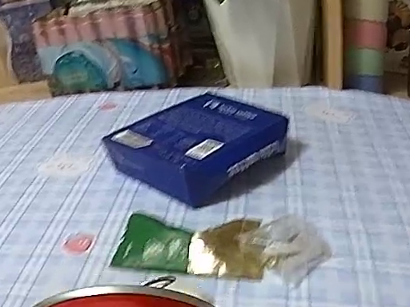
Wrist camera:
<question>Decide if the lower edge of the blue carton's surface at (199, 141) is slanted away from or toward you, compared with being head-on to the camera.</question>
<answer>toward me</answer>
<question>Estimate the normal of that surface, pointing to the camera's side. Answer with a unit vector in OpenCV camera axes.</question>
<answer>[-0.06, -0.87, -0.49]</answer>
